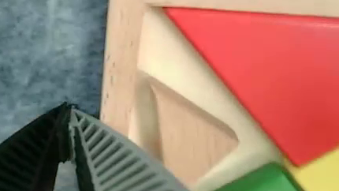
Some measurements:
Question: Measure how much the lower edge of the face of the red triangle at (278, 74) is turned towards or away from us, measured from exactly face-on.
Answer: 27 degrees away.

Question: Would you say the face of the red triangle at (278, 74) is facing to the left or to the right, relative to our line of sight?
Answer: Right.

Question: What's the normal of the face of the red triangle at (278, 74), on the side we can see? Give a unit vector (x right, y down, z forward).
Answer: [0.14, 0.48, -0.87]

